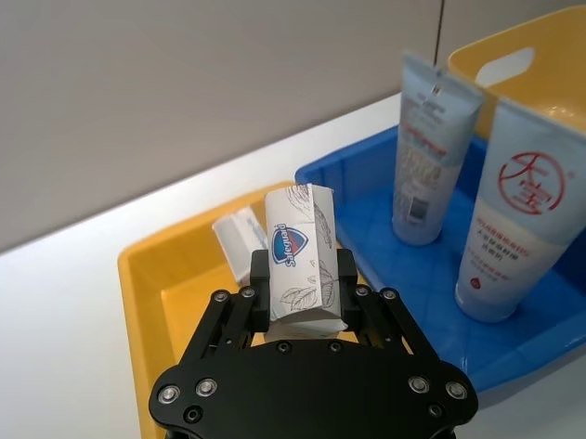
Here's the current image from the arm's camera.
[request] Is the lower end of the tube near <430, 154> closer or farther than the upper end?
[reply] Farther.
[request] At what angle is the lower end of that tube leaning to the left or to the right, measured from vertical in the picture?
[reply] 10 degrees to the left.
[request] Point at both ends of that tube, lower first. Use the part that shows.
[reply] <413, 244> and <447, 53>
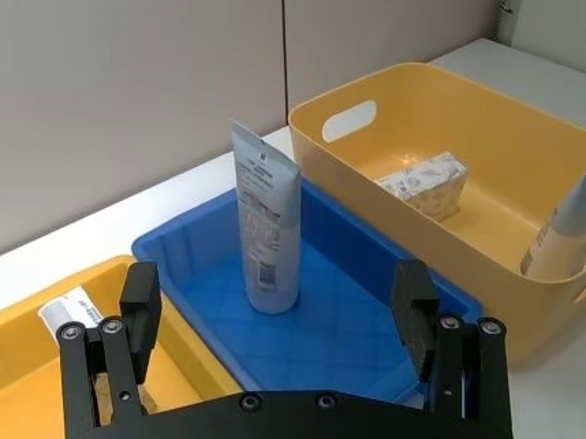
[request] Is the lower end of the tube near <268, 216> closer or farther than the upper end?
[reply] Farther.
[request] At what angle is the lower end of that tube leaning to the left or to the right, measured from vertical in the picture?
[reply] 5 degrees to the right.
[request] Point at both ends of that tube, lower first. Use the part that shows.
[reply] <276, 313> and <260, 119>
